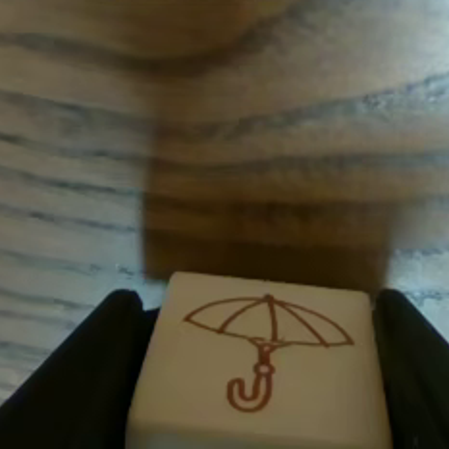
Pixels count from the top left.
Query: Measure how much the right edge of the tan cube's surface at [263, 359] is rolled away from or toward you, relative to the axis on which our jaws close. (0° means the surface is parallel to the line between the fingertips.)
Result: 3° away
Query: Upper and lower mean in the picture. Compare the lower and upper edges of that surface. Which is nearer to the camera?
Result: lower
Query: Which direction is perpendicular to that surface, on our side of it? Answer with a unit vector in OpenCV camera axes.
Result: x=0.05, y=-0.81, z=-0.59
